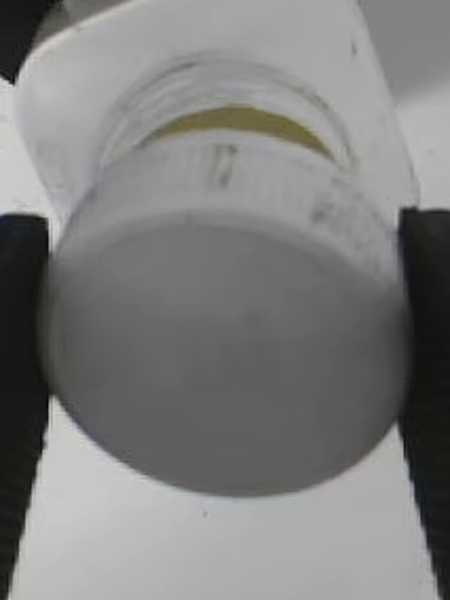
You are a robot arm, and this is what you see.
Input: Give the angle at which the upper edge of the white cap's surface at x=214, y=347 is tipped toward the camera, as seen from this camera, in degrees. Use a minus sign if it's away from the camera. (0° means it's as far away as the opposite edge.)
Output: 32
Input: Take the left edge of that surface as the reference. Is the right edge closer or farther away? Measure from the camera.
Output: closer
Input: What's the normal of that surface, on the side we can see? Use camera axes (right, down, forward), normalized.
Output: [-0.12, 0.49, -0.87]
